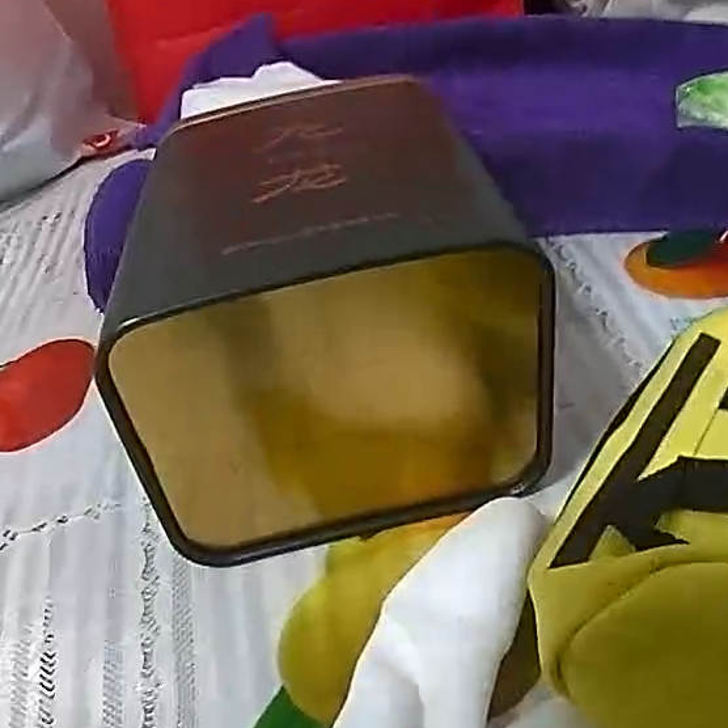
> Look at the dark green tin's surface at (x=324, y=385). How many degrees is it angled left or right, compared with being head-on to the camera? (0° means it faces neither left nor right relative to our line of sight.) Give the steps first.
Normal (right, down, forward): (0.13, 0.56, -0.82)
Result: 7° right.
